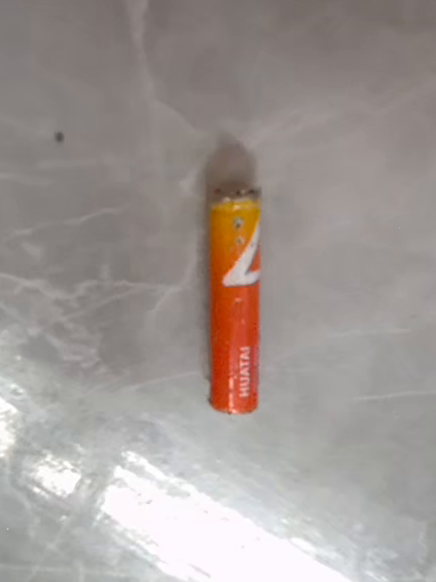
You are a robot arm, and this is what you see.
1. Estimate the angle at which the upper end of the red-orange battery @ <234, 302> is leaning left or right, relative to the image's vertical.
0 degrees
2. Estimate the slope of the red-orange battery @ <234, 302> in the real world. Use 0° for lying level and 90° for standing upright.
1 degree
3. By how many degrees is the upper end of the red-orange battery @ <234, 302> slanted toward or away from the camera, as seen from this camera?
toward the camera by 19 degrees
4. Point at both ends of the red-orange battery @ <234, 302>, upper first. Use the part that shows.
<234, 189> and <234, 412>
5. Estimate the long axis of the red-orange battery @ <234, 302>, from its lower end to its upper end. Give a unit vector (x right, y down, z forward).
x=-0.01, y=-0.95, z=-0.31
